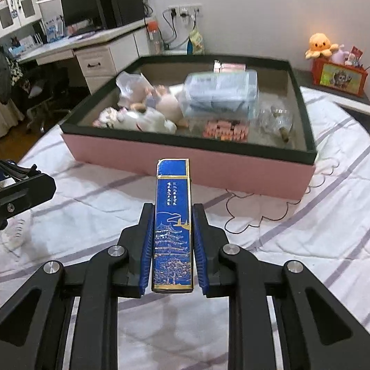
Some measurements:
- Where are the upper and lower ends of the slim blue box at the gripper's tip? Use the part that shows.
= (x=171, y=159) and (x=173, y=292)
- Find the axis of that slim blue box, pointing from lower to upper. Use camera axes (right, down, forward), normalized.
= x=-0.04, y=-0.84, z=0.54
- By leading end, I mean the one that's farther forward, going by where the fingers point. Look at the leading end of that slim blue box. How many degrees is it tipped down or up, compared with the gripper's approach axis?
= up by 35 degrees
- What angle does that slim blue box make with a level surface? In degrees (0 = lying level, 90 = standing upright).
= 6 degrees
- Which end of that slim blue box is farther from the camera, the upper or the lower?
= the upper end
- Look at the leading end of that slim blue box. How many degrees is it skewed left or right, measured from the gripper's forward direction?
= left by 1 degree
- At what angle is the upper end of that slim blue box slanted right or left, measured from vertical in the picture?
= left by 1 degree
